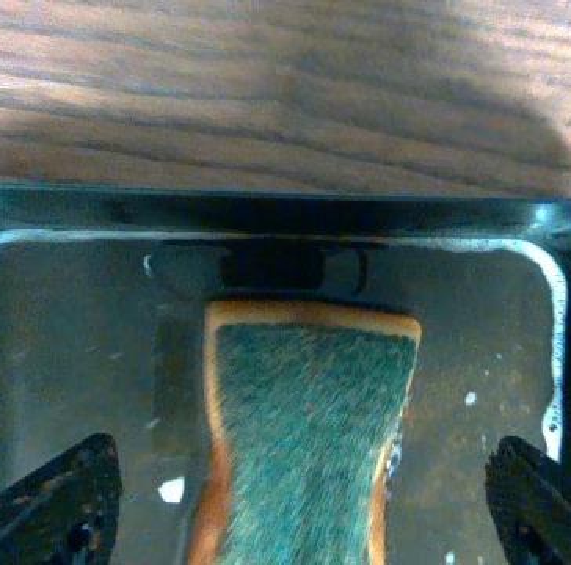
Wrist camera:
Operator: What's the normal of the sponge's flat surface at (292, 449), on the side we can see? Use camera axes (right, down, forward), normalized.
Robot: x=0.03, y=0.04, z=-1.00
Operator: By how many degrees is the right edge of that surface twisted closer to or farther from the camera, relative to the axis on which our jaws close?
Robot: farther from the camera by 4 deg
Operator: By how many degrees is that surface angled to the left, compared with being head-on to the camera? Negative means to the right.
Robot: -3
